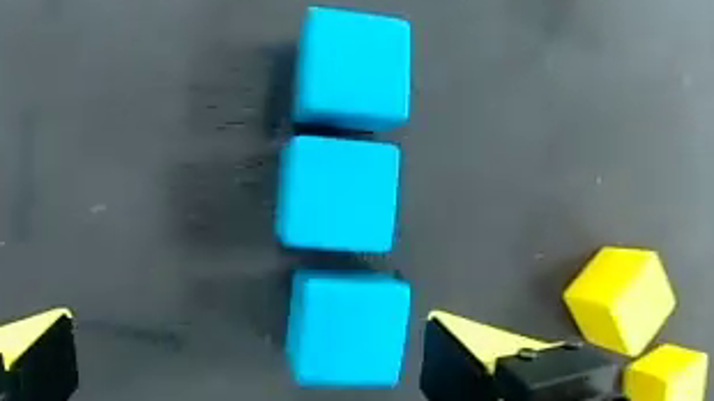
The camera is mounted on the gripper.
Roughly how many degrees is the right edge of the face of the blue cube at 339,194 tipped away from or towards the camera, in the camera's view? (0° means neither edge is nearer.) 13° away
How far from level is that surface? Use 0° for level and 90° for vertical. 1°
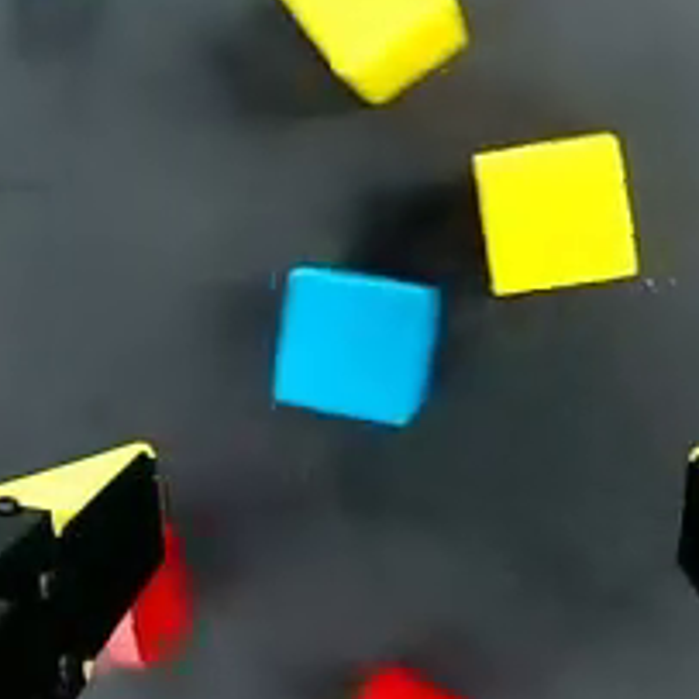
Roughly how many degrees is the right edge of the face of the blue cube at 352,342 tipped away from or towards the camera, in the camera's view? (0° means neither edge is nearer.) 13° towards
